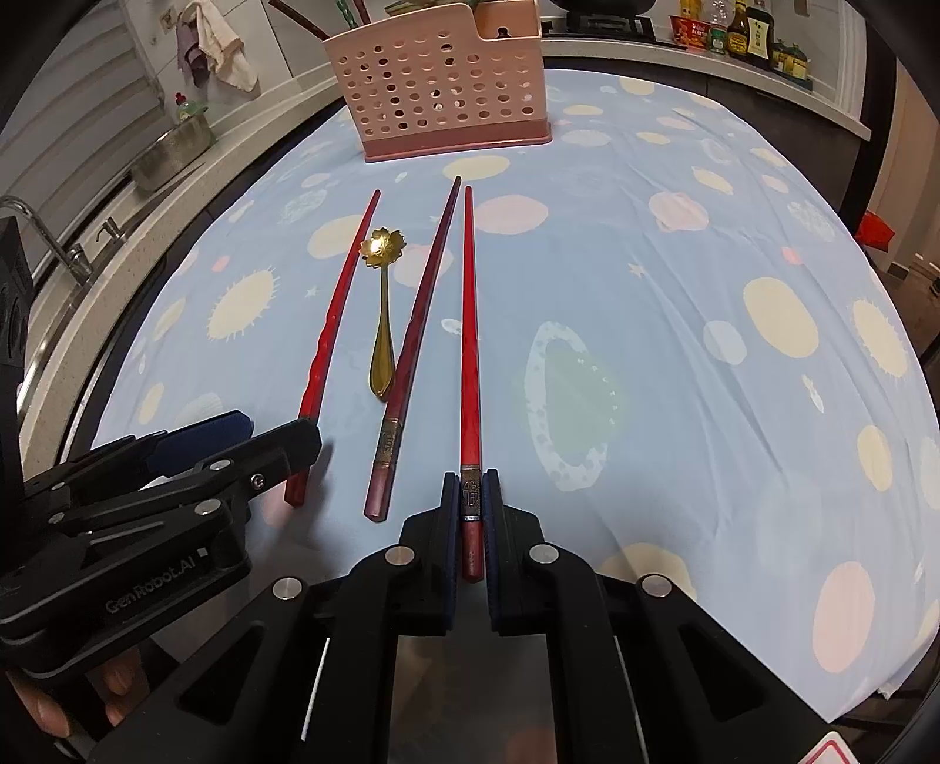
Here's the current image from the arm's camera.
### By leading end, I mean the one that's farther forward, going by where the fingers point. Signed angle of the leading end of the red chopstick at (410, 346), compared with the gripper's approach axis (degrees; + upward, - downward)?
46

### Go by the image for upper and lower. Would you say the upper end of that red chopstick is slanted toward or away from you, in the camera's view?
Away from me

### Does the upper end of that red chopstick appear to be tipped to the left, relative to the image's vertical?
Nope

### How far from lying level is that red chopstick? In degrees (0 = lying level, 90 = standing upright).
1°

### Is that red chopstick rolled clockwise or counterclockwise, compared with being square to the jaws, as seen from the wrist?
Clockwise

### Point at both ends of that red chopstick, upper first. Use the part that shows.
(459, 176) and (373, 521)

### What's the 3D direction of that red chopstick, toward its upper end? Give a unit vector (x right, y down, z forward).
(0.11, -0.85, 0.52)

